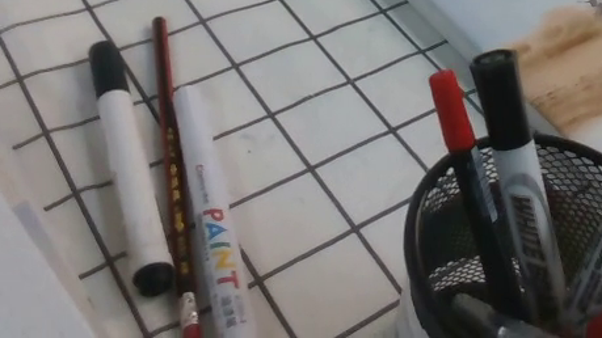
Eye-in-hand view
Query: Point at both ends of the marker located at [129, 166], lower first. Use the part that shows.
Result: [158, 294] and [100, 41]
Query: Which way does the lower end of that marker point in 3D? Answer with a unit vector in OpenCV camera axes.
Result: [0.32, 0.75, -0.58]
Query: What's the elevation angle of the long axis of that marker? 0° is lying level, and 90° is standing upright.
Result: 1°
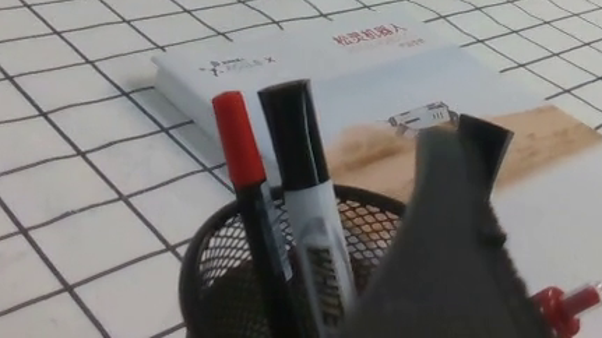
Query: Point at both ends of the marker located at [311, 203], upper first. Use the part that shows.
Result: [284, 83] and [341, 332]
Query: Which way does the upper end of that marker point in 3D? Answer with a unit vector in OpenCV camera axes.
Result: [-0.23, -0.97, -0.11]
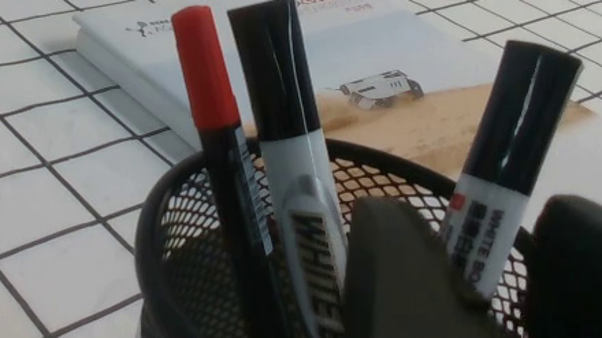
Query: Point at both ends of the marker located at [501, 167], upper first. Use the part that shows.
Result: [547, 47] and [456, 285]
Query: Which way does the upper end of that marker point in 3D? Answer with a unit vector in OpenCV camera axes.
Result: [0.34, -0.93, -0.12]
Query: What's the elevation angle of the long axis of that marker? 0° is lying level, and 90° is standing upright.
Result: 64°
